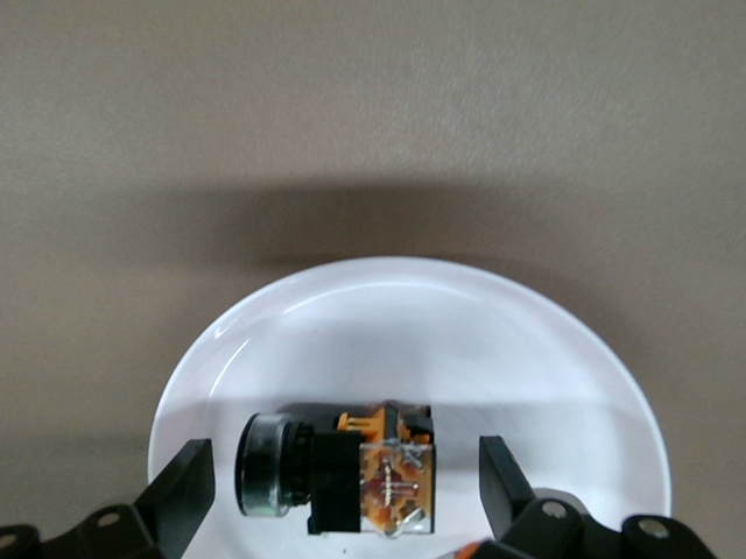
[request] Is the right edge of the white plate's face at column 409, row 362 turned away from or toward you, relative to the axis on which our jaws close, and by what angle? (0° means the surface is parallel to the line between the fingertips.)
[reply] 5 deg toward me.
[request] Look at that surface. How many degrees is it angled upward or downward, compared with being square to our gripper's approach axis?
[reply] 8 deg downward.
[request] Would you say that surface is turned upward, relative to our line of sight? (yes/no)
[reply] No.
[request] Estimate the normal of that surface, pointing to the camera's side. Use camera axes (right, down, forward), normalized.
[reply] x=-0.09, y=0.24, z=-0.97
